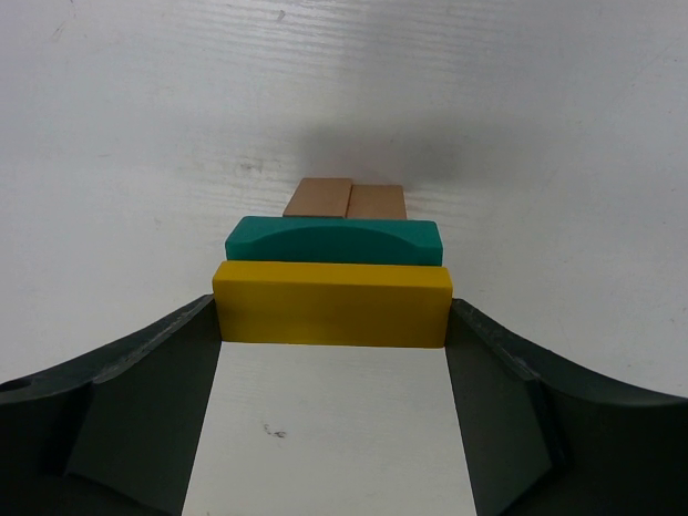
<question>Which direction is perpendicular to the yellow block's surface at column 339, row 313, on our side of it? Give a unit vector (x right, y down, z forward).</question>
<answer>(-0.05, 0.43, -0.90)</answer>
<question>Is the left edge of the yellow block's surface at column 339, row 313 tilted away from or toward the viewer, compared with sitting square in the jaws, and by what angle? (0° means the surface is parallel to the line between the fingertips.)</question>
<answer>2° away from the viewer</answer>
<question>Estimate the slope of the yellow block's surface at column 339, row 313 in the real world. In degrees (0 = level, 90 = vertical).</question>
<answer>2°</answer>
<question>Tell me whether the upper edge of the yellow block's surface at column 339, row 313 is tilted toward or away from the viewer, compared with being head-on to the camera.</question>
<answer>toward the viewer</answer>
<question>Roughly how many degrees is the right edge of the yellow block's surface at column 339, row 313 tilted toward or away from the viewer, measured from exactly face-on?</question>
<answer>4° toward the viewer</answer>
